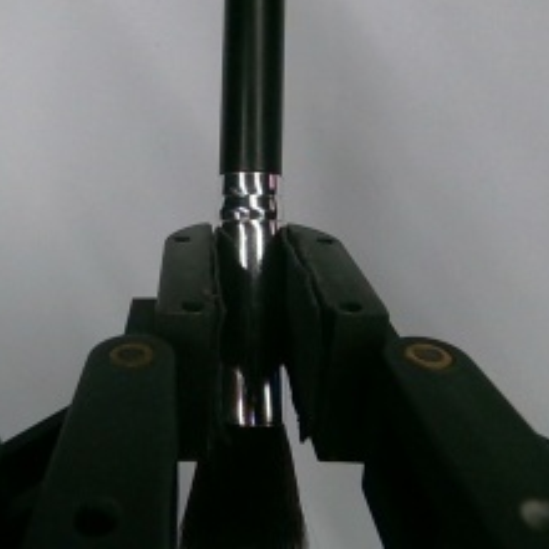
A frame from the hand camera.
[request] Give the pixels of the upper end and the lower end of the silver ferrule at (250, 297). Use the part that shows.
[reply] (247, 173) and (252, 425)
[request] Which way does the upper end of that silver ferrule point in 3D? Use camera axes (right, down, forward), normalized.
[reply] [-0.01, -0.99, -0.12]
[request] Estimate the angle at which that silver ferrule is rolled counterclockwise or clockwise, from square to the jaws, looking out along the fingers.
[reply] 2° CCW
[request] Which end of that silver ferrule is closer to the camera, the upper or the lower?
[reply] upper
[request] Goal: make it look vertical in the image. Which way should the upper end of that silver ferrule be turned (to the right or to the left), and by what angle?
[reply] turn it 1° right
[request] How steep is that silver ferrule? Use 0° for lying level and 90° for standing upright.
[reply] 7°
